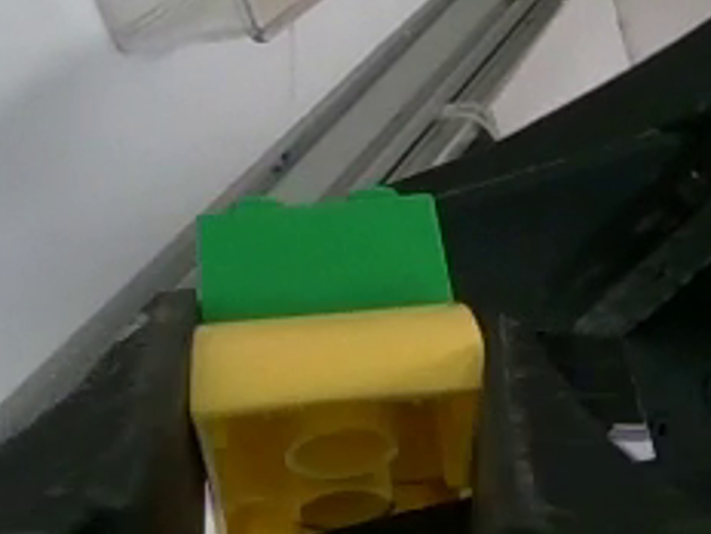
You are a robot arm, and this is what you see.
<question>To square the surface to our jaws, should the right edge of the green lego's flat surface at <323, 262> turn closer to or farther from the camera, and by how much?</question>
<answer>turn it 2 degrees closer to the camera</answer>
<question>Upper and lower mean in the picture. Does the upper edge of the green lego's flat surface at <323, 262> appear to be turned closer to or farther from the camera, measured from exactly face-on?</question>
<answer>farther</answer>
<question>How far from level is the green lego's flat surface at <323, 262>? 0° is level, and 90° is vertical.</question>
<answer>61 degrees</answer>
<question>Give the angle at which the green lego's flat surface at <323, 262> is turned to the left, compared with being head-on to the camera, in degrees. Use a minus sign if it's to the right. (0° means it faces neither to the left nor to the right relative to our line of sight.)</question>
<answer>0</answer>
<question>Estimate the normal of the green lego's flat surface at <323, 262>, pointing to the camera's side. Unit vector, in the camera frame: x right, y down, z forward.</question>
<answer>x=0.01, y=-0.58, z=-0.81</answer>
